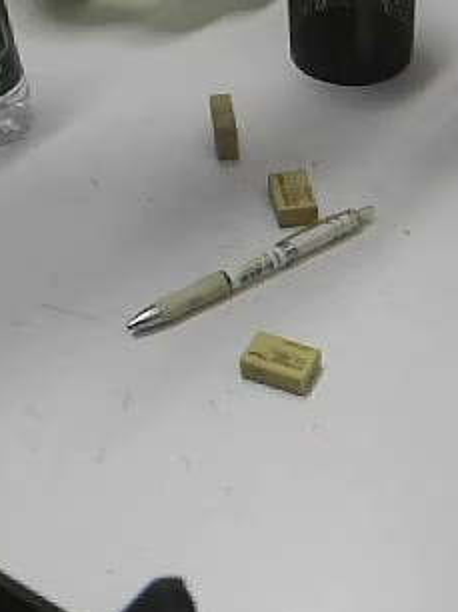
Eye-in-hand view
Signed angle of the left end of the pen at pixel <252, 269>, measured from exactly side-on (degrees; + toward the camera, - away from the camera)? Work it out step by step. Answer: Ends: left <129, 329>; right <373, 209>
Axis, right to left (right, down, forward): (-0.83, 0.43, -0.36)
Result: 24
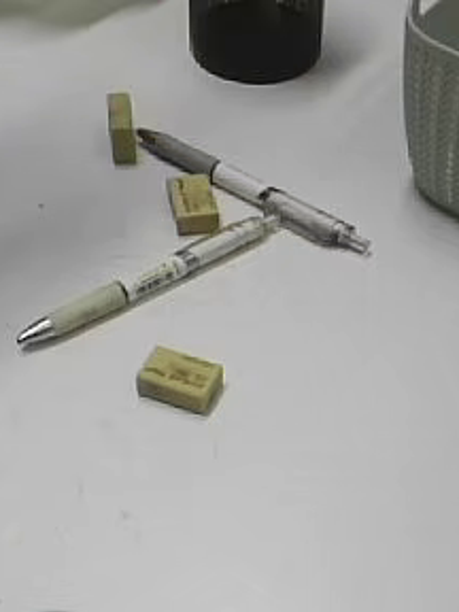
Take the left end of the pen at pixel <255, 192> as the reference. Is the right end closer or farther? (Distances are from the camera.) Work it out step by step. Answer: Ends: right <369, 251>; left <137, 130>
Axis, left to right (right, down, forward): (0.78, 0.43, -0.46)
Result: Closer
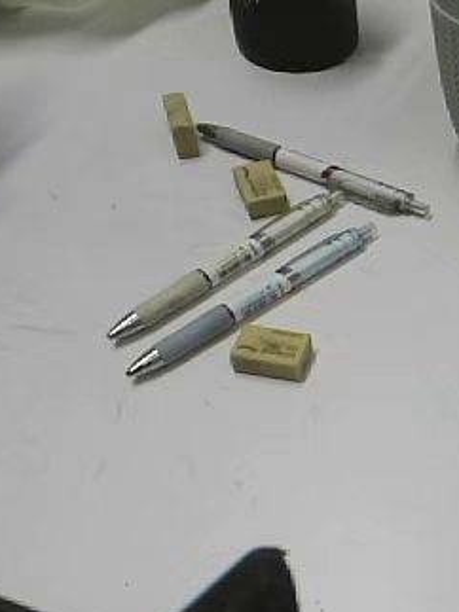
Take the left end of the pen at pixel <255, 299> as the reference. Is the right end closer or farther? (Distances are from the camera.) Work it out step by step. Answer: Ends: right <374, 226>; left <129, 376>
Axis, left to right (right, down, forward): (0.79, -0.51, 0.33)
Result: Farther
